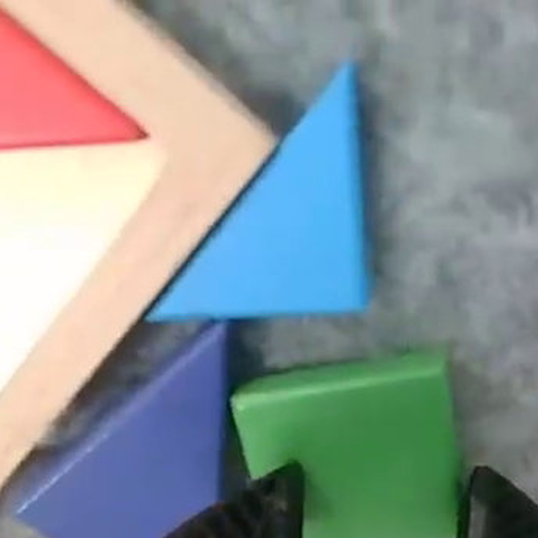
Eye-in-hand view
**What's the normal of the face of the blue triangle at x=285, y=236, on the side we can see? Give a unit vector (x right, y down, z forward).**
x=-0.13, y=0.28, z=-0.95

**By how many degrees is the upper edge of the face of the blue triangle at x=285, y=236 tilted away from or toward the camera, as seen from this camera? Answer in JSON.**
{"direction": "toward", "degrees": 14}

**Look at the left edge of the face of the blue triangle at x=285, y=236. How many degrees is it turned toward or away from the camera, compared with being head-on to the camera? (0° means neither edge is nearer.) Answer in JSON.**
{"direction": "away", "degrees": 6}

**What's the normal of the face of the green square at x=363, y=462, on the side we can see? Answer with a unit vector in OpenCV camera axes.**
x=-0.10, y=0.31, z=-0.94

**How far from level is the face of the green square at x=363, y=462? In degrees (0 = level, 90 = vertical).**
3 degrees

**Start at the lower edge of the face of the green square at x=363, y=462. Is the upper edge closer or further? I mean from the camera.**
closer

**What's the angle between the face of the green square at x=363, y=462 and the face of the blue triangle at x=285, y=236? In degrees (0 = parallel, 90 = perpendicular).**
3 degrees

